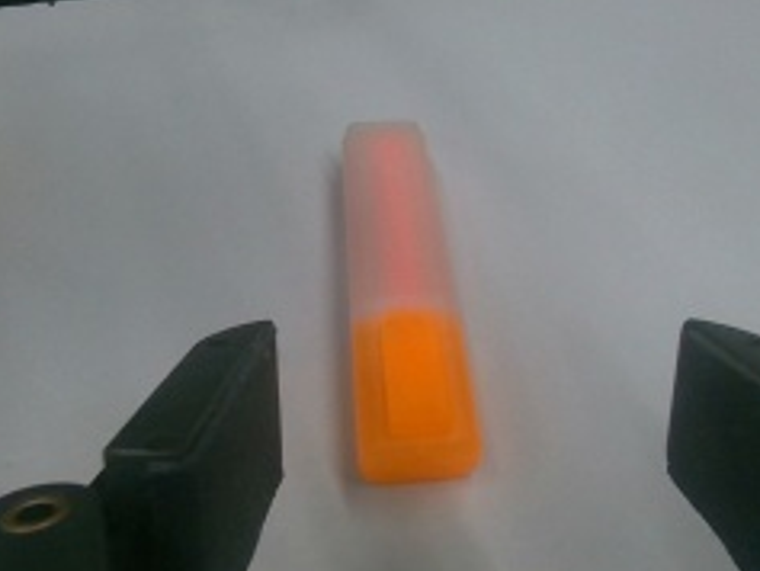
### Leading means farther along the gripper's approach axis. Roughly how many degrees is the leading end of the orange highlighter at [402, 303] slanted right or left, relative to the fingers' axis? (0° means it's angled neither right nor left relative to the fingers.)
7 degrees left

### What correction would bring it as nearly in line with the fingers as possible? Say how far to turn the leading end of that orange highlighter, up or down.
turn it 34 degrees down

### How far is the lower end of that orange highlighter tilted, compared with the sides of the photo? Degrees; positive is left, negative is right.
-8

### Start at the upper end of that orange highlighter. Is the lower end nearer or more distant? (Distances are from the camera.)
nearer

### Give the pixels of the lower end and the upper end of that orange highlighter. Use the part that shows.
[426, 479] and [378, 123]

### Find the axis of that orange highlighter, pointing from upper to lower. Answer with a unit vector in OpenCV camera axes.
[0.08, 0.75, -0.65]

